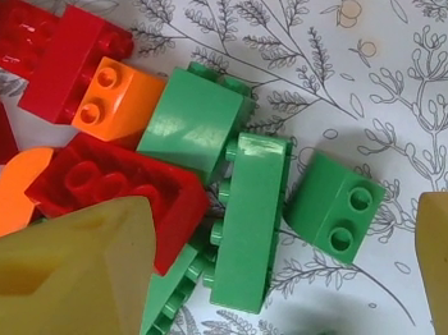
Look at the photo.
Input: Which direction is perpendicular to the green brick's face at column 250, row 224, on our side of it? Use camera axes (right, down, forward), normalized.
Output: (-0.20, 0.06, -0.98)
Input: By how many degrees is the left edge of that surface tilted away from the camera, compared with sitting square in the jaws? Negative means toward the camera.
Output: 5
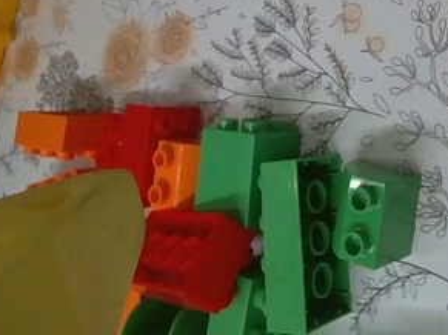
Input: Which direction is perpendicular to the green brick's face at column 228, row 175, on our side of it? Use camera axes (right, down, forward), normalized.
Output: (-0.71, 0.04, -0.71)
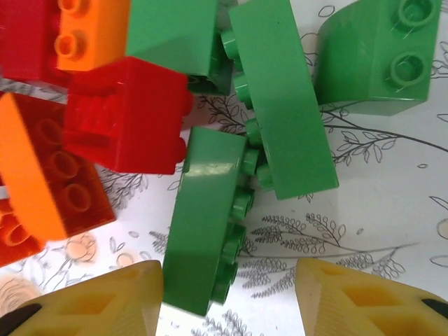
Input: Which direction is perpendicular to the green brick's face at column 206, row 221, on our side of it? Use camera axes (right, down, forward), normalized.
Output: (-0.22, 0.05, -0.97)
